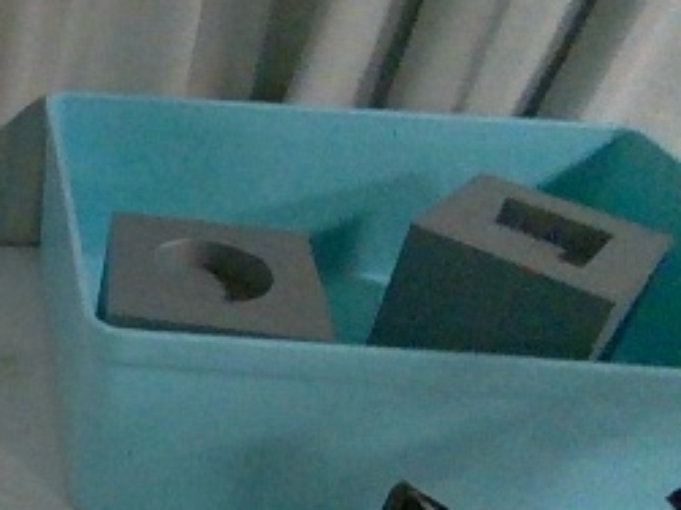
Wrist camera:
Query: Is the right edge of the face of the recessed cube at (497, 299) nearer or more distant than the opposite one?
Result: nearer
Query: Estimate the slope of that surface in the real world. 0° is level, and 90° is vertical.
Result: 89°
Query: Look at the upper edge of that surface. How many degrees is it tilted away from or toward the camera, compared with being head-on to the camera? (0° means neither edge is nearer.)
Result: toward by 22°
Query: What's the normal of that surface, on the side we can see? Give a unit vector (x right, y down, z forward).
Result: x=-0.42, y=0.32, z=-0.85
